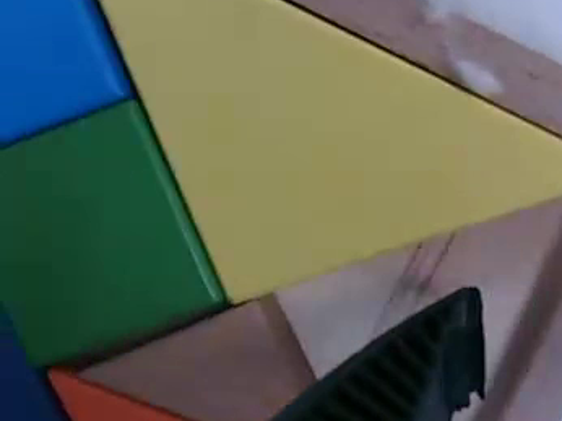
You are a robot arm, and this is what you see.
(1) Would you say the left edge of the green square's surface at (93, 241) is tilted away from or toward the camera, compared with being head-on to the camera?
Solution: away
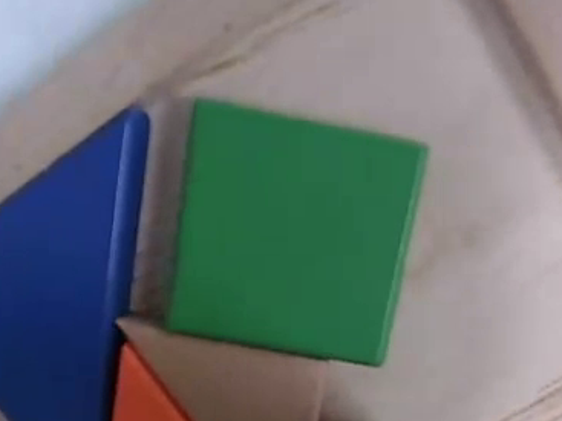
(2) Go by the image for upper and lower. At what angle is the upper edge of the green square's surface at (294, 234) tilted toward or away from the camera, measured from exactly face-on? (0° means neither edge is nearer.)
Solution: 4 degrees toward
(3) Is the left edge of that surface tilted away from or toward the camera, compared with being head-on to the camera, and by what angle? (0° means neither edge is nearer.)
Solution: 5 degrees away
